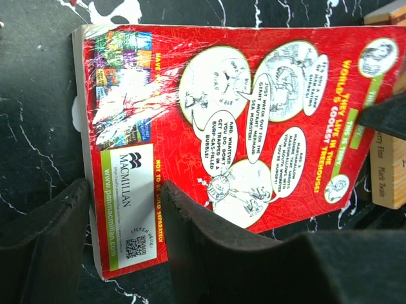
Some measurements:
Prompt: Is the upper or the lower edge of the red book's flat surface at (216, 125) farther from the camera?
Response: Lower.

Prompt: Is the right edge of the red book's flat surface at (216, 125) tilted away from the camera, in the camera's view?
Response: Yes.

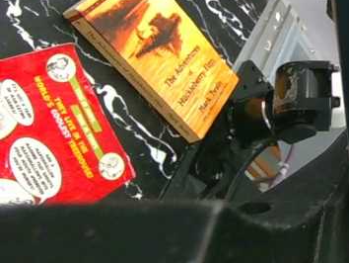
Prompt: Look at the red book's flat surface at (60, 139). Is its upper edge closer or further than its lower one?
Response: Further.

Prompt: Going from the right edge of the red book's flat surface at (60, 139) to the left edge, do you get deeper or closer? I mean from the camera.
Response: Closer.

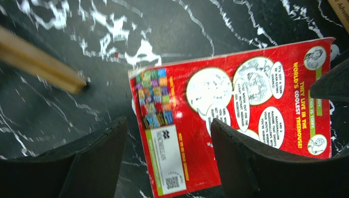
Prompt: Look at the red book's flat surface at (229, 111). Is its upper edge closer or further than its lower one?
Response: Closer.

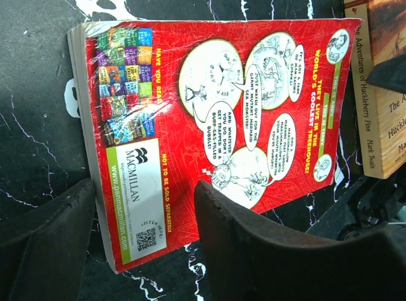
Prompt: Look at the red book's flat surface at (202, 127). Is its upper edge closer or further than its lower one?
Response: Closer.

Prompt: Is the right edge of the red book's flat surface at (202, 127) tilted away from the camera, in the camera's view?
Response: Yes.

